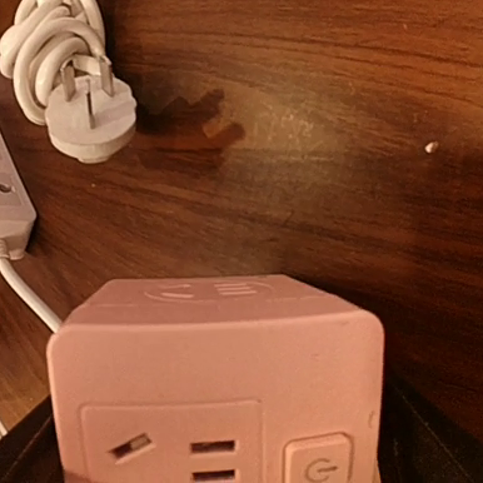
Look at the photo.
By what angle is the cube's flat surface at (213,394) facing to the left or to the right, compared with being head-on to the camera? 3° to the right
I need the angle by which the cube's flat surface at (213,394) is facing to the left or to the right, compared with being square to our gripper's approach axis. 6° to the right
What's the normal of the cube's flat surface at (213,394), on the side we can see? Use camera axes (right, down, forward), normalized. [0.12, -0.01, -0.99]
